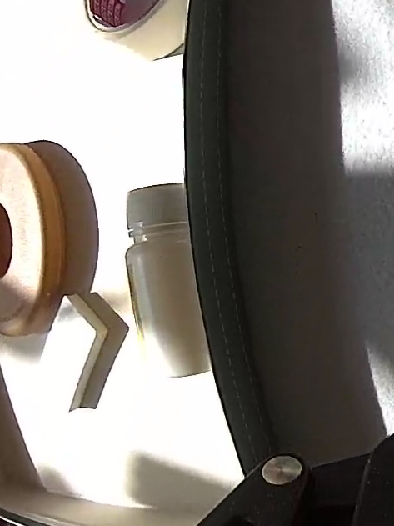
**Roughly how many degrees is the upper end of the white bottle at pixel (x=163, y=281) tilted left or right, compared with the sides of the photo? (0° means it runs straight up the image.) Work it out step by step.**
Ends: upper (x=154, y=185); lower (x=181, y=377)
Result: 8° left.

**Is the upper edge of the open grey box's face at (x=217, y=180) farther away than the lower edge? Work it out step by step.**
Normal (right, down, forward): (0.88, -0.11, -0.46)
Result: Yes.

